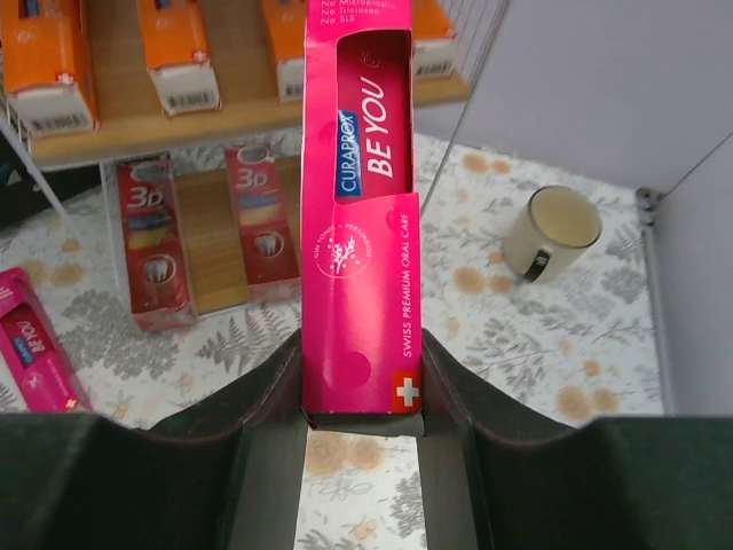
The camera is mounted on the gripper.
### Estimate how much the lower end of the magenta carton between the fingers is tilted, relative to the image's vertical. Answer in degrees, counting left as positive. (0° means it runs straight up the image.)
-1

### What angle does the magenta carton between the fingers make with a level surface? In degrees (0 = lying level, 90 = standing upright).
11°.

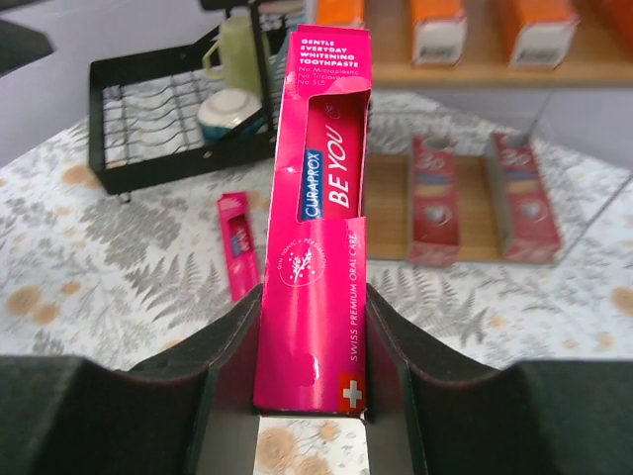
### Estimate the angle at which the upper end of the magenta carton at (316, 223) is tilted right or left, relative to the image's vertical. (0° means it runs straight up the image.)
2° right.

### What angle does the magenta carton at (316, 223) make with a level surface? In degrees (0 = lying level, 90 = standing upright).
9°.

